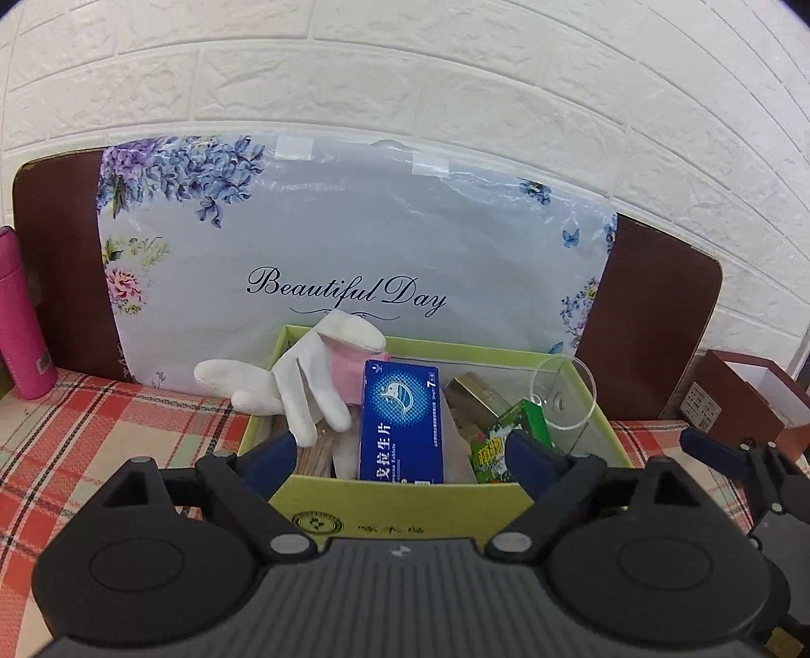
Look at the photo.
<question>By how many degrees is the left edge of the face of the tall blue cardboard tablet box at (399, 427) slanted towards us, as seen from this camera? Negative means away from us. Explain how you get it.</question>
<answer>Normal (right, down, forward): [0.20, -0.60, -0.77]
Result: 12</answer>
